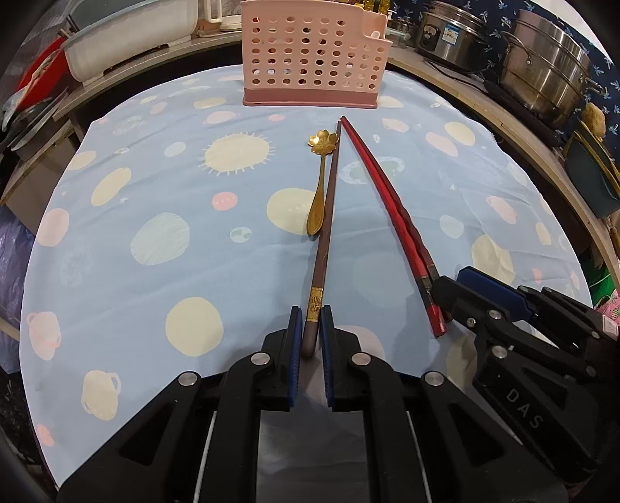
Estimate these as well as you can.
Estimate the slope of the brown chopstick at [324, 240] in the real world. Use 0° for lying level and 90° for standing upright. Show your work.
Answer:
Ends: upper [339, 120]; lower [306, 359]
Axis, lower to upper (right, down, forward): x=0.14, y=-0.83, z=0.54
Up: x=0.08, y=-0.52, z=-0.85
Result: 1°.
